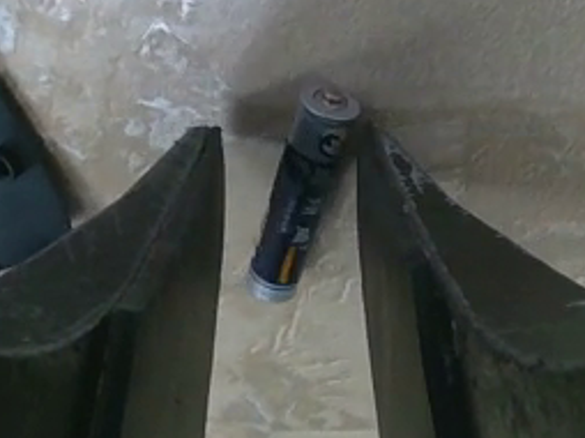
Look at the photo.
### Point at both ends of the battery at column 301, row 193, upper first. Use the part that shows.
column 338, row 89 and column 264, row 300

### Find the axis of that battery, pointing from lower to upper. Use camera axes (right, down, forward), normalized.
x=0.27, y=-0.75, z=-0.60

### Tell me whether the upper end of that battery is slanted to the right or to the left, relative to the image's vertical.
right

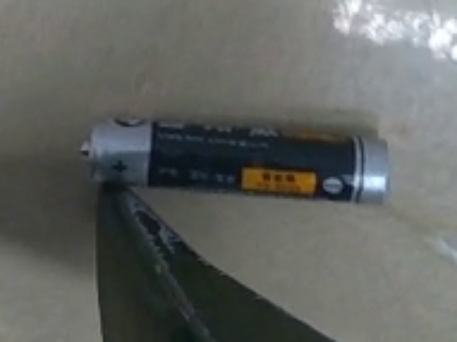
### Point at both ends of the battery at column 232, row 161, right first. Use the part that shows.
column 389, row 174 and column 84, row 148

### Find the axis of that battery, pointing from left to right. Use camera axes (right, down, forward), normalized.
x=1.00, y=0.08, z=-0.01

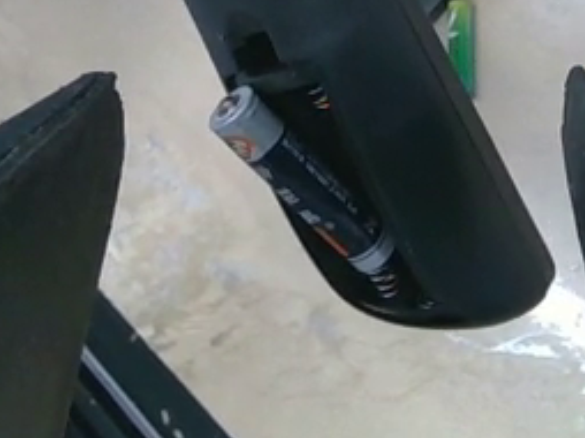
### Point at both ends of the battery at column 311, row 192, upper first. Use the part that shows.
column 222, row 102 and column 404, row 285

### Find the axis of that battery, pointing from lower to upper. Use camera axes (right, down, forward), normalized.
x=-0.68, y=-0.65, z=-0.34

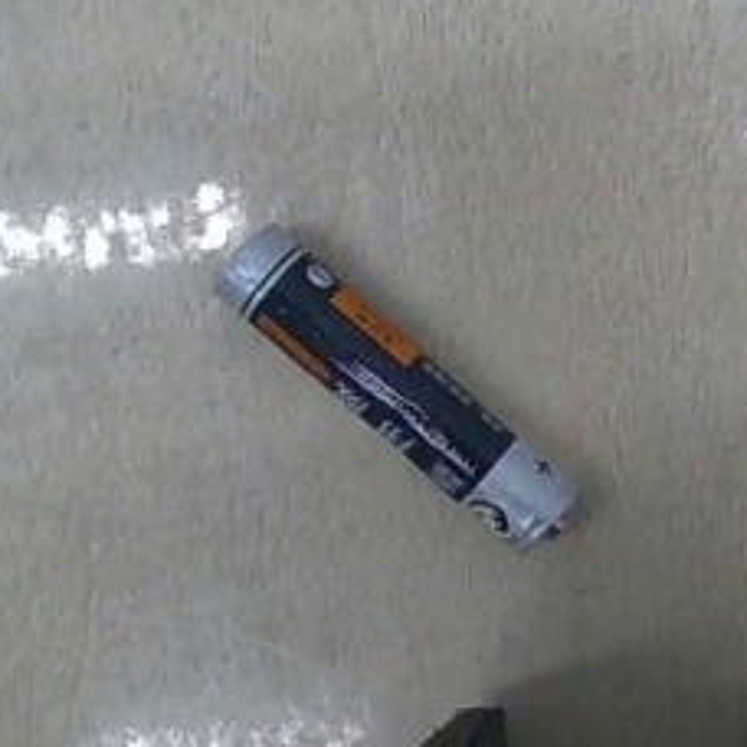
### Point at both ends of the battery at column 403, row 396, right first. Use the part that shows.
column 558, row 532 and column 236, row 250

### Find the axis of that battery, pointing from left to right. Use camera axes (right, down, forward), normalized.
x=0.75, y=0.66, z=-0.06

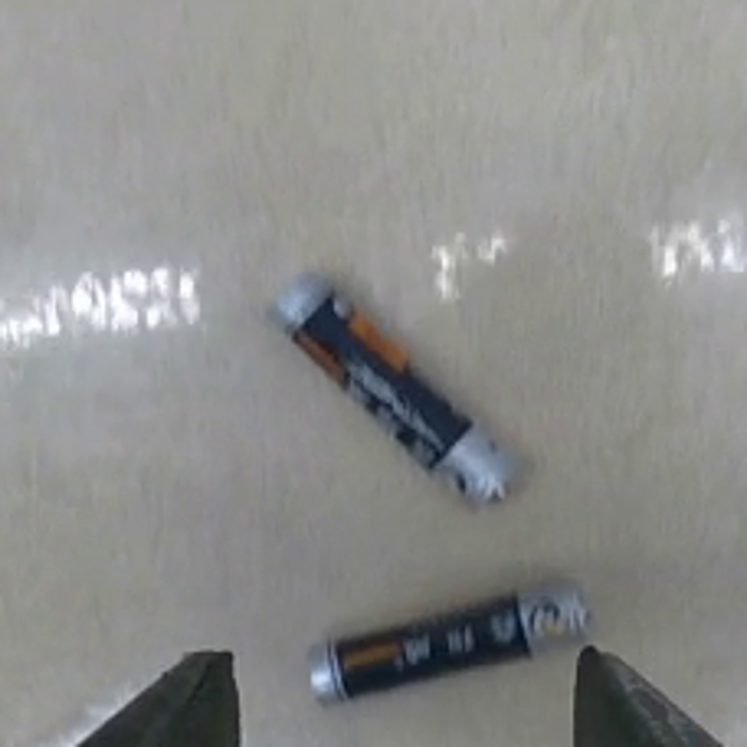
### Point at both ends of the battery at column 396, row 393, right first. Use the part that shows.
column 503, row 496 and column 287, row 289

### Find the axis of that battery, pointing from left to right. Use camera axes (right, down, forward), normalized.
x=0.72, y=0.69, z=-0.07

